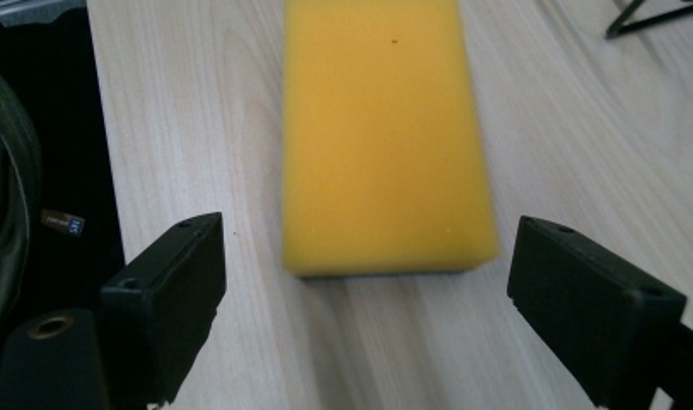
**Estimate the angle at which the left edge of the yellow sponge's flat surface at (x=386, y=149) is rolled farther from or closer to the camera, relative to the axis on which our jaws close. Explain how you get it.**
Normal (right, down, forward): [0.00, -0.28, -0.96]
Line between the fingertips: [1.00, 0.01, 0.05]
Result: Farther by 3°

